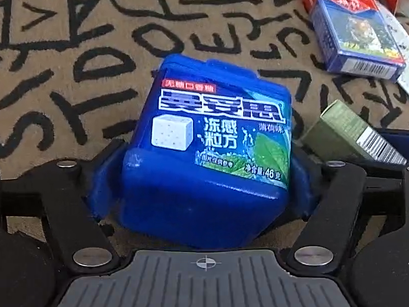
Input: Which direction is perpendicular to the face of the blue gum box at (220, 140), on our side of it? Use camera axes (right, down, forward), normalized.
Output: [0.21, -0.52, -0.83]
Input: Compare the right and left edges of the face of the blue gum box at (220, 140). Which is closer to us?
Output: The left edge
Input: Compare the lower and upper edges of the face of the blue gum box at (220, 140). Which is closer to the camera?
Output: The lower edge
